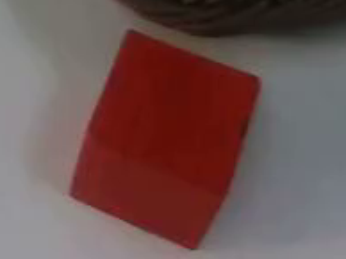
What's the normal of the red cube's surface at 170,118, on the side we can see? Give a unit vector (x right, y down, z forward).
x=0.16, y=-0.42, z=-0.89
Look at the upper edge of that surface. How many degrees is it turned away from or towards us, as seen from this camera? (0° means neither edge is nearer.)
26° away from us
